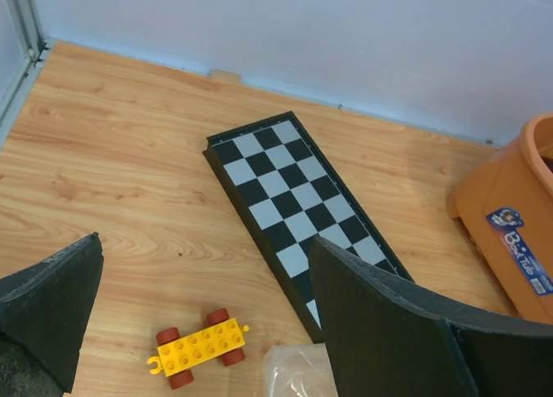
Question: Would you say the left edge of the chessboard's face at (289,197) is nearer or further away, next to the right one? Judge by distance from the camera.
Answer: Nearer.

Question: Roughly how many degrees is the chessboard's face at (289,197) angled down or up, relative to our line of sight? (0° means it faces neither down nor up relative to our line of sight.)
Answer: Up by 30 degrees.

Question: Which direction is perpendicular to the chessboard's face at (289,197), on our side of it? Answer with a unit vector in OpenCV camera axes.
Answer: x=0.34, y=-0.46, z=-0.82

